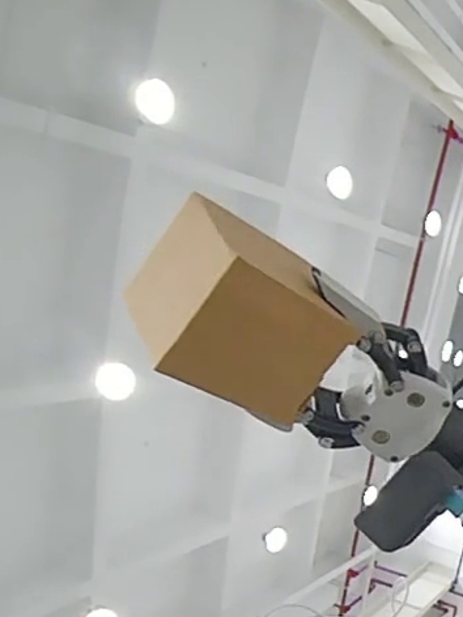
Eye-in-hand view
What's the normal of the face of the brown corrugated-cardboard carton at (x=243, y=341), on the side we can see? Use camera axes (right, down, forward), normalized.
x=0.23, y=0.47, z=-0.85
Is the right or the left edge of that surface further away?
The right edge
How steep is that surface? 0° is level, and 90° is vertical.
40 degrees
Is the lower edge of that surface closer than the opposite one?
No
